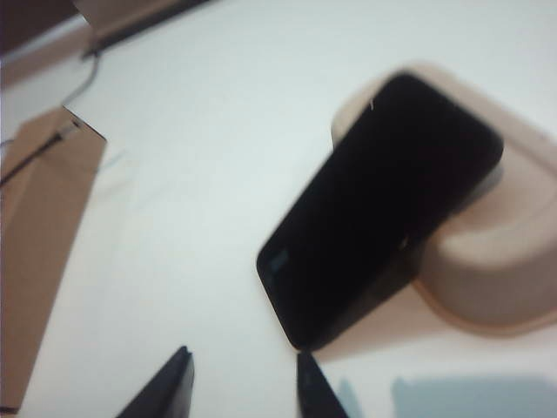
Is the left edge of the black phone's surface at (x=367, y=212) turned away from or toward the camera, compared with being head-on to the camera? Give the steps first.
Normal (right, down, forward): x=-0.74, y=-0.10, z=-0.67
Result: Away from the camera.
